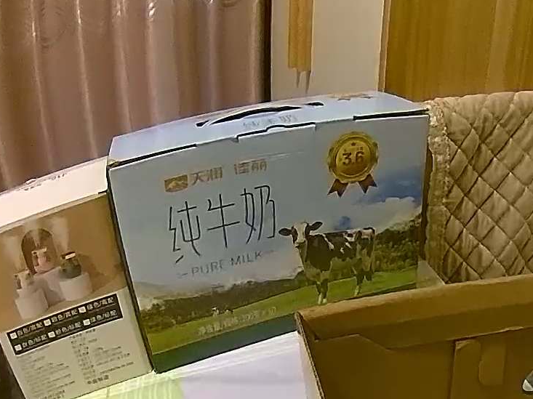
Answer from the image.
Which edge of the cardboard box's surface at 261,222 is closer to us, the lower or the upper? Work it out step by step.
Normal (right, down, forward): x=0.24, y=0.31, z=-0.92
Result: The upper edge

